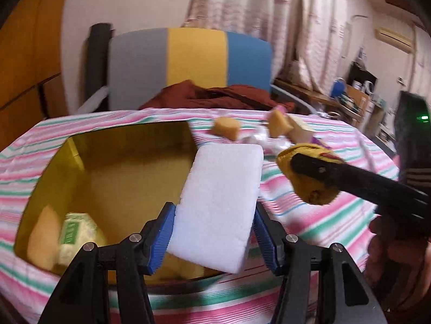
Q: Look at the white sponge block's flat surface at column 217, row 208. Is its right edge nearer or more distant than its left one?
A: Nearer.
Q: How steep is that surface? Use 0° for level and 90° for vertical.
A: 22 deg.
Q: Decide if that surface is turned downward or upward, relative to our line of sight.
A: Up.
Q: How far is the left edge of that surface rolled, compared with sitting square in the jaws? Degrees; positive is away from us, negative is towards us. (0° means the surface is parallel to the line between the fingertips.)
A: 12
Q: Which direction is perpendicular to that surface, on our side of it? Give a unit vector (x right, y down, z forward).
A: [-0.18, -0.58, -0.80]
